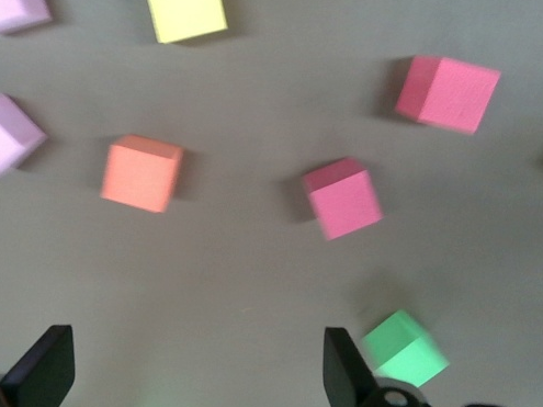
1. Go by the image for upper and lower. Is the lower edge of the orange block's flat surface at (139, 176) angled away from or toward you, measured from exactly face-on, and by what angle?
away by 18 degrees
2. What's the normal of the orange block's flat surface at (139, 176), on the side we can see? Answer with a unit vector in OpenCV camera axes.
(0.08, 0.36, -0.93)
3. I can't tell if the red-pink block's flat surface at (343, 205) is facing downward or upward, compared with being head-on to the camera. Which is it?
down
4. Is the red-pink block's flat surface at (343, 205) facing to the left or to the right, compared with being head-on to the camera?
right
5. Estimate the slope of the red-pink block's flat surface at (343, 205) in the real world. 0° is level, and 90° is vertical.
0 degrees
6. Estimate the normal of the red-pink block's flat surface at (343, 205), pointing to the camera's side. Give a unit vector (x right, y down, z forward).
(0.09, 0.36, -0.93)
